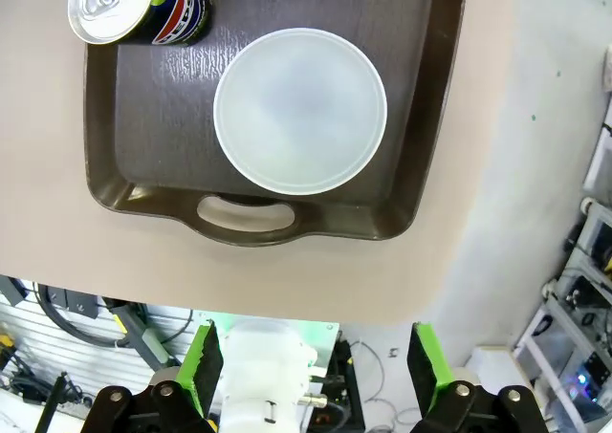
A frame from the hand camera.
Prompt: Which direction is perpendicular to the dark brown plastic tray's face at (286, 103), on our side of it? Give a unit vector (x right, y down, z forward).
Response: [0.03, 0.44, -0.90]

